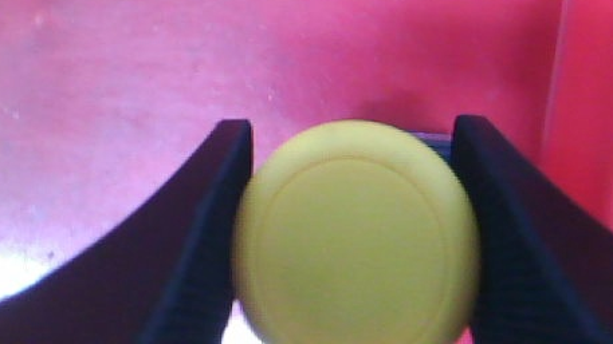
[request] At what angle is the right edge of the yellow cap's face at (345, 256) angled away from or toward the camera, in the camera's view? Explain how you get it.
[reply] Normal (right, down, forward): (-0.14, -0.09, -0.99)
Result: 5° toward the camera
